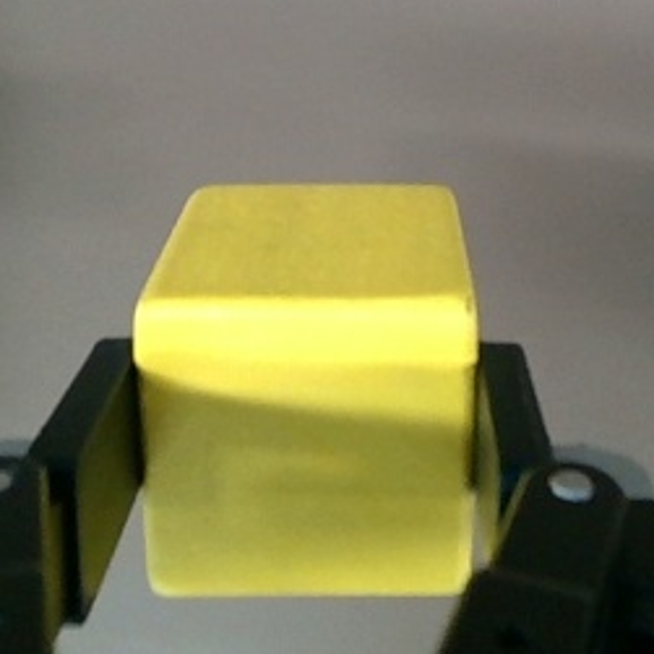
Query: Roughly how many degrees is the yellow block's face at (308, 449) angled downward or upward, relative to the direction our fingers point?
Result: downward by 4 deg
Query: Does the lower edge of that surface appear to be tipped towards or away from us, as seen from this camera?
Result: away from us
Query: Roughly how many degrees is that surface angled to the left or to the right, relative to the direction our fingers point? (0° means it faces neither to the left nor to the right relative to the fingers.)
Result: to the right by 1 deg
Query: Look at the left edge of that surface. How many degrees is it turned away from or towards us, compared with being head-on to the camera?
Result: away from us by 3 deg
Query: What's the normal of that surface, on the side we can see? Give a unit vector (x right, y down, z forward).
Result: x=-0.03, y=0.45, z=-0.89
